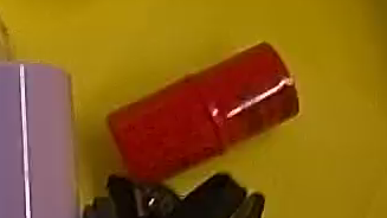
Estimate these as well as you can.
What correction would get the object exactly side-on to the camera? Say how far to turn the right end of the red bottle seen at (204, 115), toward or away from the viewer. Turn it toward the viewer by 8 deg
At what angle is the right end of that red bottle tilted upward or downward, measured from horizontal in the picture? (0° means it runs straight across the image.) Up by 25 deg
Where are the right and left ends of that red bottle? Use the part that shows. (290, 74) and (116, 155)
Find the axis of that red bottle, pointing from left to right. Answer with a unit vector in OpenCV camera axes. x=0.90, y=-0.41, z=0.12
